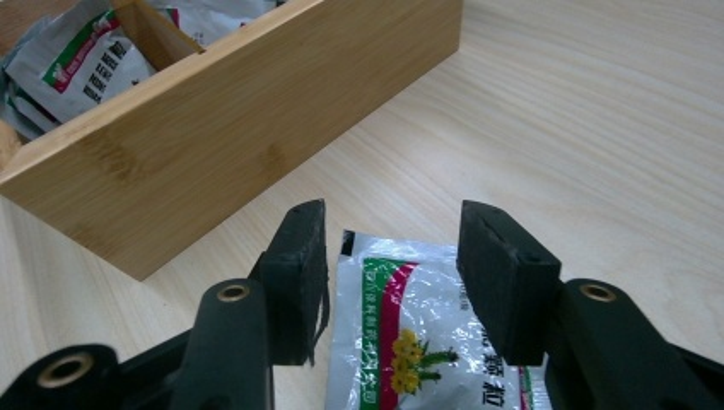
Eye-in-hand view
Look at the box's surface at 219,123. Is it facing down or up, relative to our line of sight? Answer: Down.
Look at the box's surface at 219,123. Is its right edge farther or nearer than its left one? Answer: Farther.
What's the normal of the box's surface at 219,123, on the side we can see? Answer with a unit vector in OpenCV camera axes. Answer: [0.67, 0.56, -0.49]
